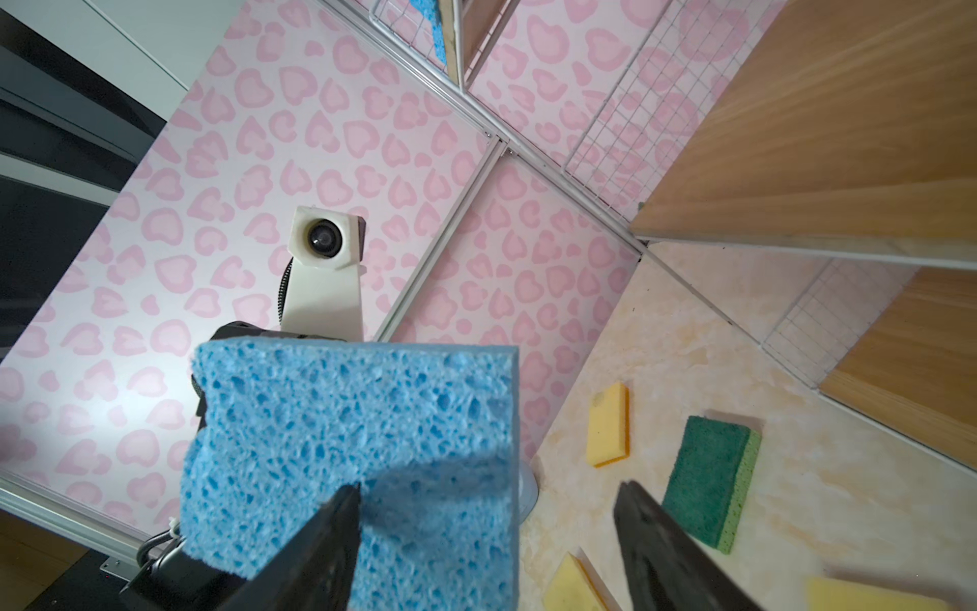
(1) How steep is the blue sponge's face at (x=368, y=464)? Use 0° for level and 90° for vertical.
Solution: 72 degrees.
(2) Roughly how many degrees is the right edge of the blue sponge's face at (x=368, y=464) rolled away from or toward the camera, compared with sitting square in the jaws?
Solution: Toward by 14 degrees.
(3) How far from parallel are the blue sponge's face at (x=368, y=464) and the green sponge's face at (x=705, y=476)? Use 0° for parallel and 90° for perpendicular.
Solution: 72 degrees.
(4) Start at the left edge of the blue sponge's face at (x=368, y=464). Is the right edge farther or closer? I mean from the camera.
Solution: Closer.
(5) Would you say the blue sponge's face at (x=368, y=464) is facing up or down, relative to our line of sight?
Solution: Down.
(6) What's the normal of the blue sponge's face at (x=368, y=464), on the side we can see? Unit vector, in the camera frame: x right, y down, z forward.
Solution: [-0.23, 0.08, -0.97]
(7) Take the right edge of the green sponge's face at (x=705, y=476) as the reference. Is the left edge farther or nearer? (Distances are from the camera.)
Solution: Farther.
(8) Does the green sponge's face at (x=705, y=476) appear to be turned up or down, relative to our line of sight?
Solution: Up.
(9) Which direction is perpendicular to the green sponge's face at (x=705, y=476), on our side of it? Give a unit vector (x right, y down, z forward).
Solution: [-0.83, -0.53, -0.17]
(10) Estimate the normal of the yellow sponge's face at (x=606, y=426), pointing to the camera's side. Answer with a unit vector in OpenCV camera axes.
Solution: [-0.83, -0.52, -0.20]
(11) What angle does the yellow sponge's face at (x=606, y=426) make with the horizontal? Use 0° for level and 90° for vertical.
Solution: 2 degrees.
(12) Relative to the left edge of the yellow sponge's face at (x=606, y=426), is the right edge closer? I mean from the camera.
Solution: Yes.
